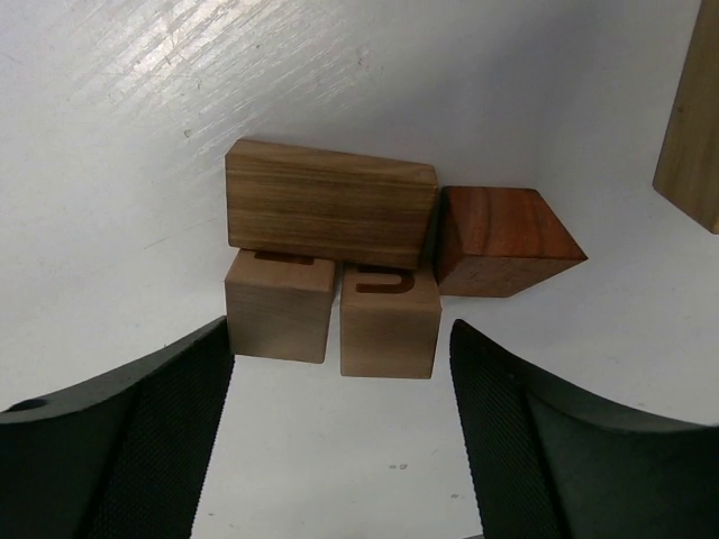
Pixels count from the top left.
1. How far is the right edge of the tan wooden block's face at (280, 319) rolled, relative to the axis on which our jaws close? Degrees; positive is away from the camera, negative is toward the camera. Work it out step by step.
Normal (right, down, forward): x=-0.03, y=0.53, z=-0.85
Line between the fingertips: x=1.00, y=0.01, z=0.00
Result: -1
